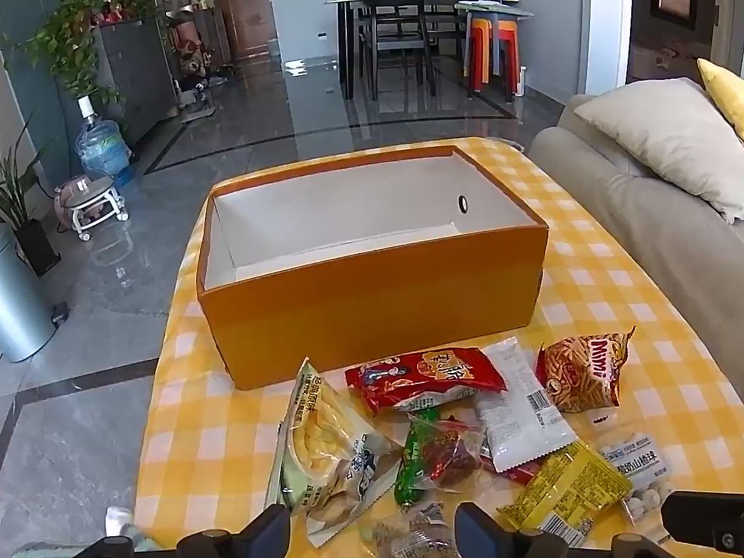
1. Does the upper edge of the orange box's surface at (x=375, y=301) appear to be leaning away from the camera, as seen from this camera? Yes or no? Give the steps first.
Normal (right, down, forward): [0.24, 0.55, -0.80]
Result: no
